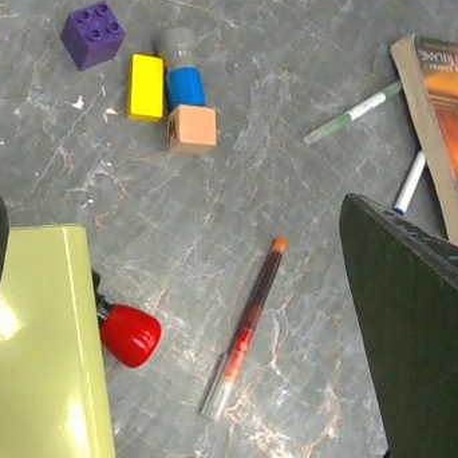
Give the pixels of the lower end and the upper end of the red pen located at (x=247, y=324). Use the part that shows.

(x=208, y=418) and (x=283, y=237)

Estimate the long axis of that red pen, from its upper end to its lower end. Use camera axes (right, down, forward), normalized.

(-0.40, 0.85, -0.35)

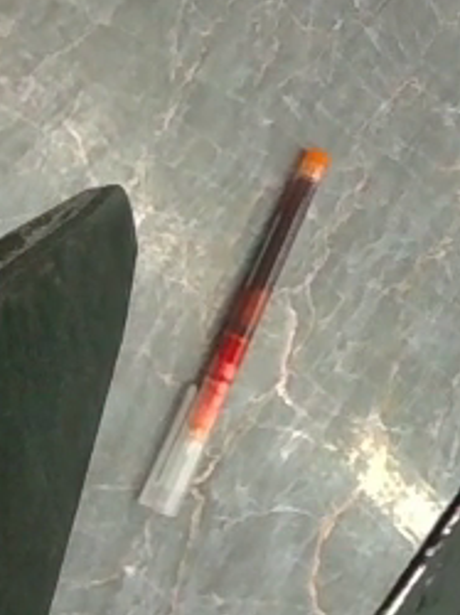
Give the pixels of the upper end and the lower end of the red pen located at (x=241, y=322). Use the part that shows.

(x=319, y=150) and (x=154, y=510)

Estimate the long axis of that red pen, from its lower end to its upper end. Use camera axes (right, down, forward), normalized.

(0.41, -0.91, 0.05)

